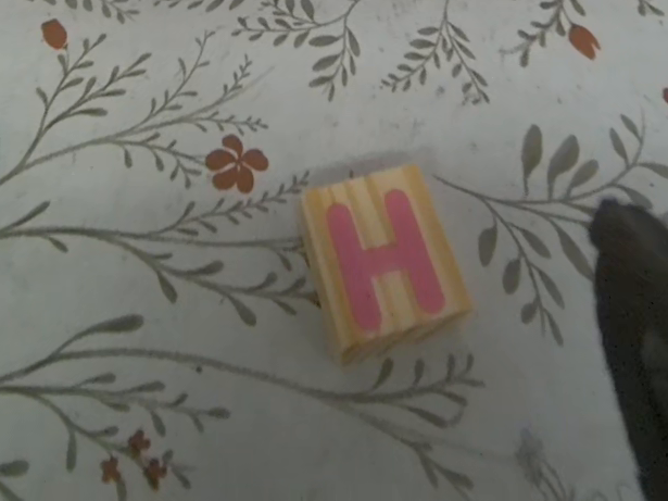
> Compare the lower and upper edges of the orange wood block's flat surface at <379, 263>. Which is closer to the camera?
Lower
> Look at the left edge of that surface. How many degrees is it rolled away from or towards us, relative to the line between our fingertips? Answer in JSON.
{"direction": "towards", "degrees": 1}
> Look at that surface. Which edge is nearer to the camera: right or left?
Left
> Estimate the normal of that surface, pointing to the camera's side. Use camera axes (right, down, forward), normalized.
[0.12, -0.34, -0.93]
